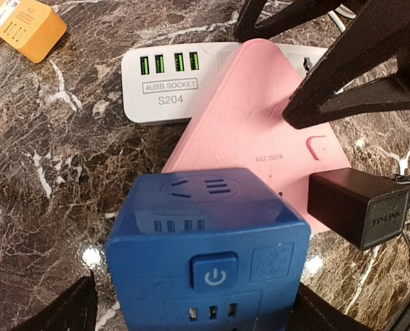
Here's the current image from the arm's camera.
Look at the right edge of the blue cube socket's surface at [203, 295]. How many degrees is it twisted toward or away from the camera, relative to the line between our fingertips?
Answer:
away by 3°
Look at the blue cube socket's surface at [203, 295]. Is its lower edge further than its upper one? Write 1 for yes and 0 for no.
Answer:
1
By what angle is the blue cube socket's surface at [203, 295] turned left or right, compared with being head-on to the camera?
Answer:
right by 9°
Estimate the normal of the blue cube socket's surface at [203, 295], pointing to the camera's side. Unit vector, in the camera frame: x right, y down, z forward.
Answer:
[0.13, 0.20, -0.97]
